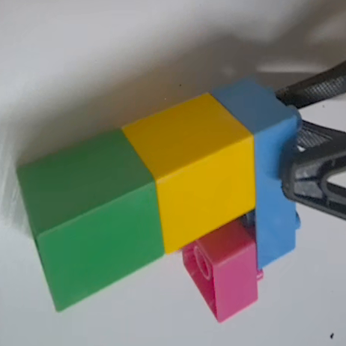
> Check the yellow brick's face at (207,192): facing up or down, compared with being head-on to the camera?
Down
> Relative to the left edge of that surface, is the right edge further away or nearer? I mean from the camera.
Further away
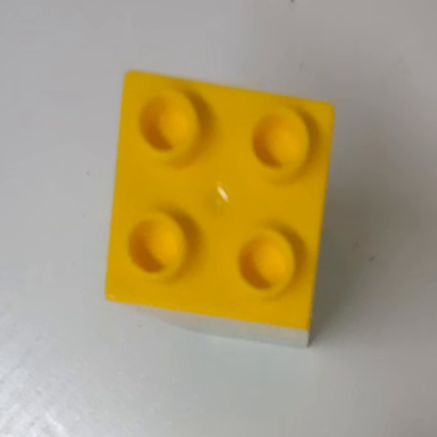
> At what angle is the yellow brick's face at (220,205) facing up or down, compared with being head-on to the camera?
Up by 15 degrees
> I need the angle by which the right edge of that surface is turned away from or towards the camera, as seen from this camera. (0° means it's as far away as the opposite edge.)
Towards by 7 degrees
